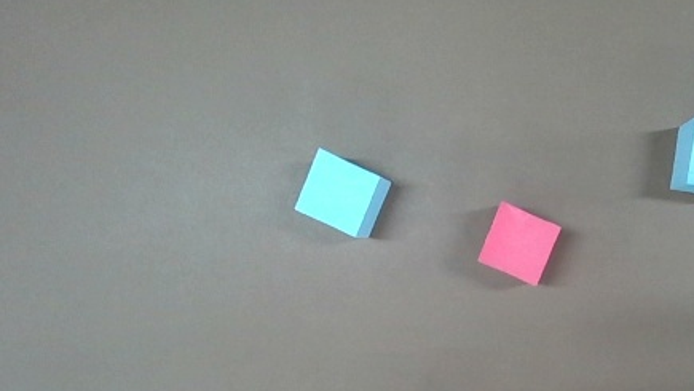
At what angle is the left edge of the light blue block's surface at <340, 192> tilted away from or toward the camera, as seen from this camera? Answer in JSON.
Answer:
{"direction": "away", "degrees": 12}
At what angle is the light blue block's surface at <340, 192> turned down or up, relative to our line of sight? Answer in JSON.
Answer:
{"direction": "up", "degrees": 5}
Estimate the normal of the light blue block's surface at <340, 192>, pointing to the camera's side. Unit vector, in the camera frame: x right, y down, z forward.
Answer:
[-0.20, -0.08, -0.98]
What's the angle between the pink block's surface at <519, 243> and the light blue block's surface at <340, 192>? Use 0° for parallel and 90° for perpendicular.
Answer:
2°
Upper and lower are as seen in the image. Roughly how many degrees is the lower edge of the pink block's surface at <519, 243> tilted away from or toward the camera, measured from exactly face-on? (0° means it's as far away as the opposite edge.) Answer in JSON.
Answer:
{"direction": "toward", "degrees": 1}
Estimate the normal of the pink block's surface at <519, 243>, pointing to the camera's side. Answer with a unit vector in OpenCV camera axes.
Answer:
[-0.23, -0.08, -0.97]
